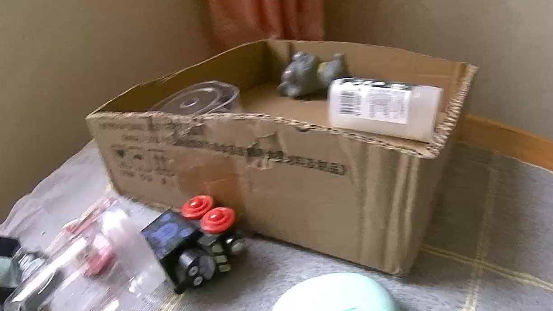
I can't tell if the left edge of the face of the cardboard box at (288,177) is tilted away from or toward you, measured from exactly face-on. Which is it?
Away

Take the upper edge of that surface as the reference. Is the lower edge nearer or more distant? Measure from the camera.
More distant

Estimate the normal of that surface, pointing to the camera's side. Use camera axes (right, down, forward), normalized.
x=-0.51, y=0.44, z=-0.74

